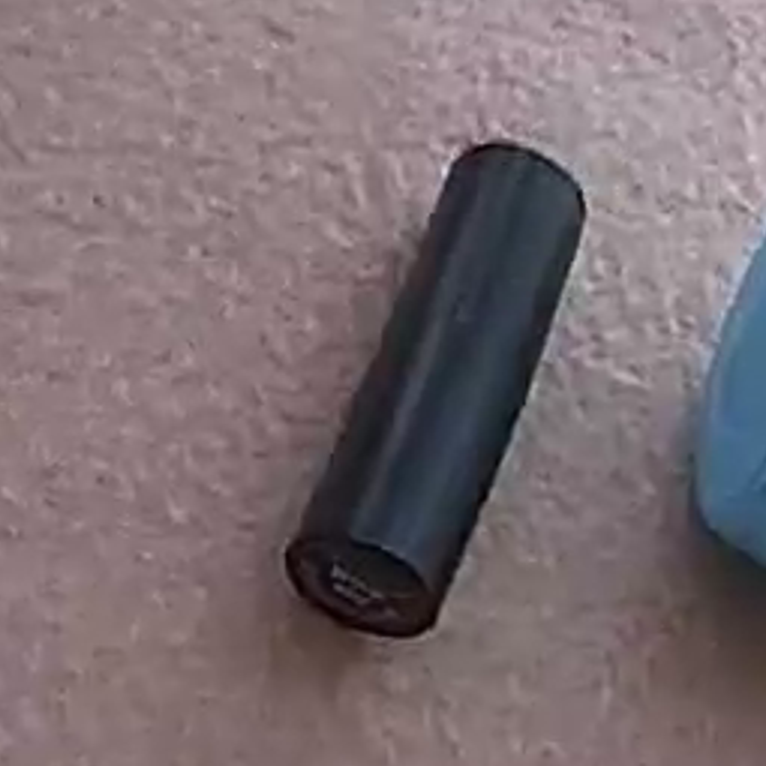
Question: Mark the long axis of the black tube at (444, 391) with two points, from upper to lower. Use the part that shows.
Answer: (527, 147) and (349, 631)

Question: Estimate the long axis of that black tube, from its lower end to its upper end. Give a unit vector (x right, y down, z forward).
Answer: [0.32, -0.78, 0.55]

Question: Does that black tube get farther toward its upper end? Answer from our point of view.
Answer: yes

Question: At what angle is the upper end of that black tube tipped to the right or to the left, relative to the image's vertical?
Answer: right by 20 deg

